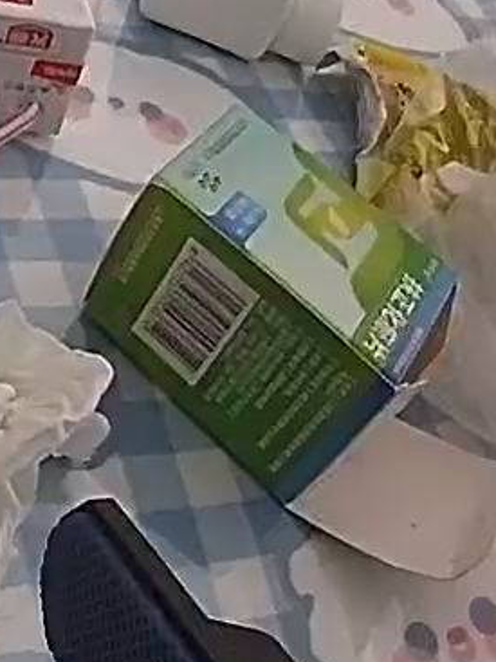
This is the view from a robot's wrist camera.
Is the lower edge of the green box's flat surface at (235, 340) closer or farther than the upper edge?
farther
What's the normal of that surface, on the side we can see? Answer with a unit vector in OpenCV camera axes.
(-0.42, 0.44, -0.79)
